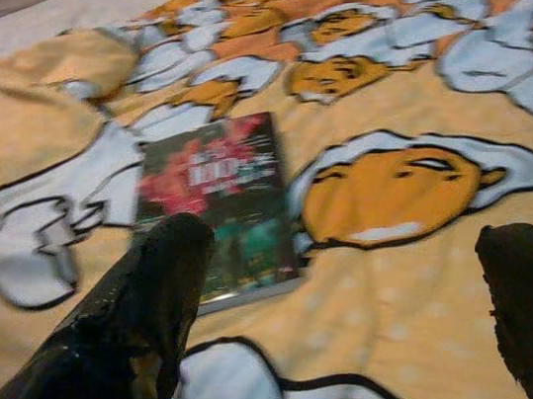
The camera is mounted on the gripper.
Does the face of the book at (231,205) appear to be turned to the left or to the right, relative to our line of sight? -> Left
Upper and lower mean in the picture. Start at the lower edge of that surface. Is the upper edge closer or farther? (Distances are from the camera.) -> Farther
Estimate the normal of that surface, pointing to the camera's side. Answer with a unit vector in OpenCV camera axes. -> x=-0.28, y=-0.62, z=-0.73
